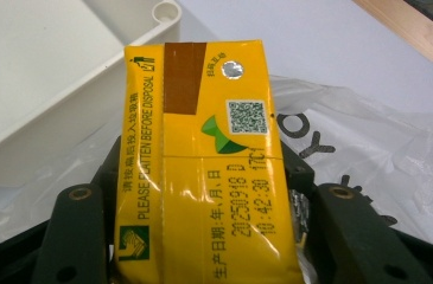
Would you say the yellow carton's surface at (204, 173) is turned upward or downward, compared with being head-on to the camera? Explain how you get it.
Normal (right, down, forward): x=0.05, y=-0.35, z=-0.94
Result: upward
